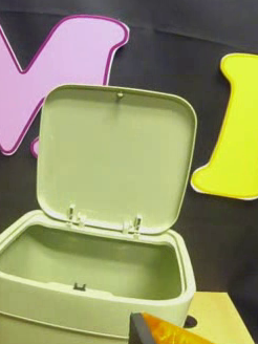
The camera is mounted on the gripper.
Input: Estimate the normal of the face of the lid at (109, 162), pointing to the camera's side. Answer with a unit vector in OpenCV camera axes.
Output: [-0.04, 0.26, -0.96]
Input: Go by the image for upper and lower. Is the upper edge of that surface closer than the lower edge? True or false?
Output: true
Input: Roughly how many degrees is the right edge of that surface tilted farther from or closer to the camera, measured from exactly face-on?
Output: closer by 6°
